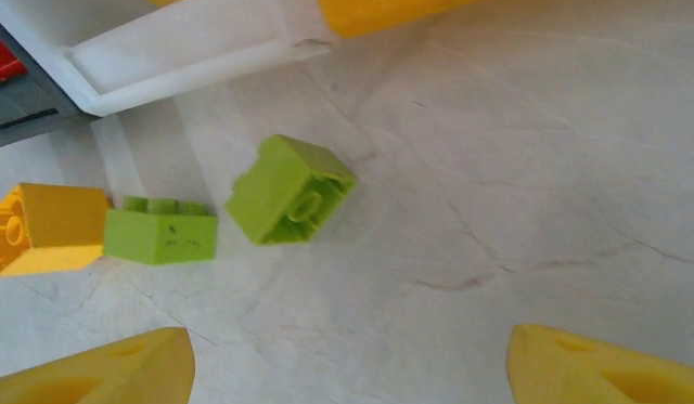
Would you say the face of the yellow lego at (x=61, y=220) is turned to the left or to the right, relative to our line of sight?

to the right

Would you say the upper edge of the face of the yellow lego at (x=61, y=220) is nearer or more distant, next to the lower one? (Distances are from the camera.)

more distant

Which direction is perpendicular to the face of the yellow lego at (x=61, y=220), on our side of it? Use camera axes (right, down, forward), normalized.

[0.78, -0.49, -0.38]

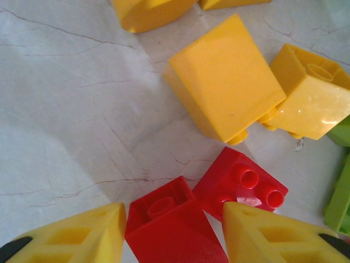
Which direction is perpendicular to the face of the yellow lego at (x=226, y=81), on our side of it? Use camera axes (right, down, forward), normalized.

[0.11, 0.09, -0.99]

